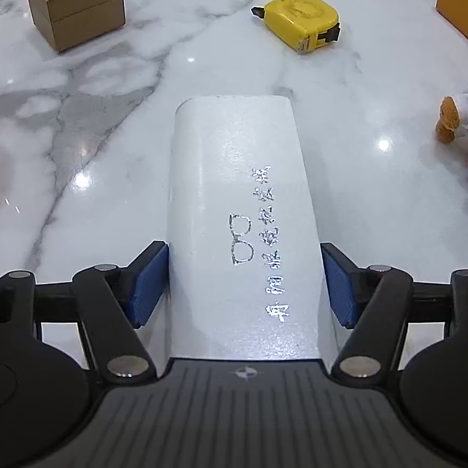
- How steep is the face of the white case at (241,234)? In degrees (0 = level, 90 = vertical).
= 4 degrees
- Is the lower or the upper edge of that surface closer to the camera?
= lower
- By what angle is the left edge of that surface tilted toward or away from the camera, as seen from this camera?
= 1 degree toward
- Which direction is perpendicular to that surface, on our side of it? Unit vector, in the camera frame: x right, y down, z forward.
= x=0.01, y=-0.51, z=-0.86
